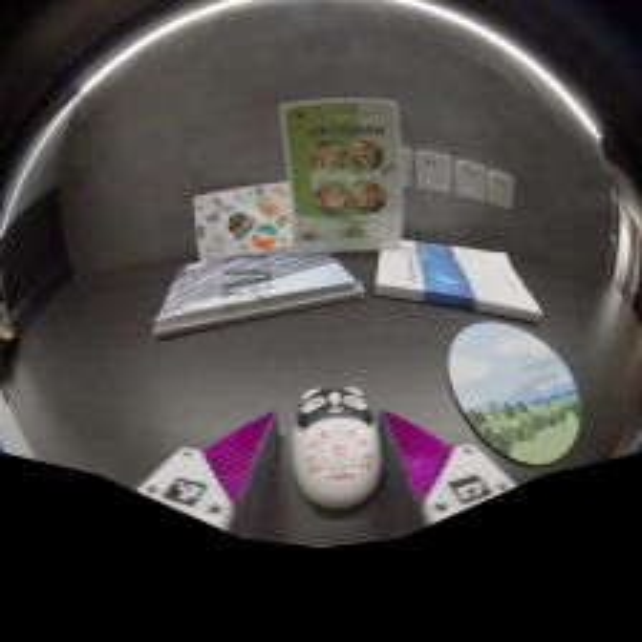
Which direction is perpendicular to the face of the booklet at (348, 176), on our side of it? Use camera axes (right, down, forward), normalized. [-0.03, 0.58, -0.82]
